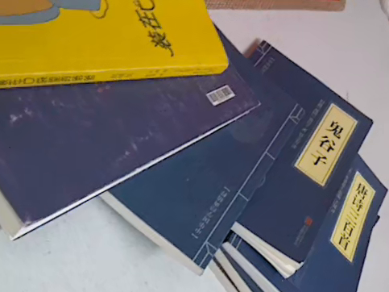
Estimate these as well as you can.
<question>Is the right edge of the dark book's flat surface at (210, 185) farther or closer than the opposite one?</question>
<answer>farther</answer>
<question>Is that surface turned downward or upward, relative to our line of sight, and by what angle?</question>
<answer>upward by 29°</answer>
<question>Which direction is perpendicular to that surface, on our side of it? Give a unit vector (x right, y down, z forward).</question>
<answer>[0.40, -0.50, -0.77]</answer>
